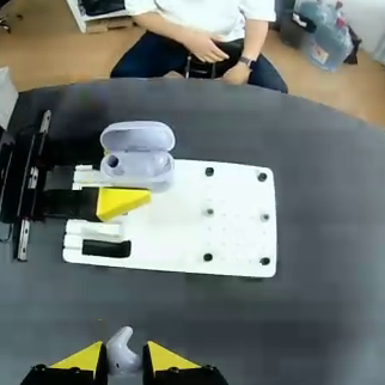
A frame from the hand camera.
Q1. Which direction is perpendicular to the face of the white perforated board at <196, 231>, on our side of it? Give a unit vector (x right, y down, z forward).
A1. (0.07, -0.35, -0.93)

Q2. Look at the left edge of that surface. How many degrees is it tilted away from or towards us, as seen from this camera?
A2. 6° towards.

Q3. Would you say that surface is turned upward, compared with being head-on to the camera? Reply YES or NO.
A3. YES

